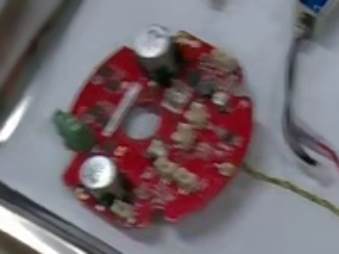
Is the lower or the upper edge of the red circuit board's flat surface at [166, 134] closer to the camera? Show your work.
Normal (right, down, forward): (-0.26, -0.49, -0.83)
Result: lower
